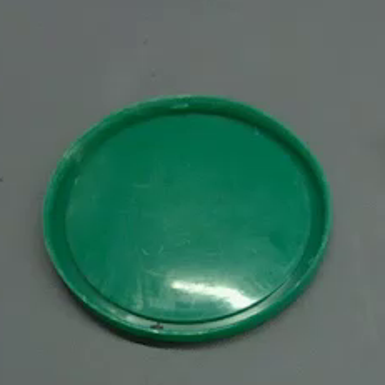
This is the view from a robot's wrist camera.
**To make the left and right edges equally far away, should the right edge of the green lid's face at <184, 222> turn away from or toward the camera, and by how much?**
Turn it away from the camera by 7°

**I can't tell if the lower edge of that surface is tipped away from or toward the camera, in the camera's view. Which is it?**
Toward

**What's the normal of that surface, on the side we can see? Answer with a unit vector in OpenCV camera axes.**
x=-0.09, y=-0.57, z=-0.82

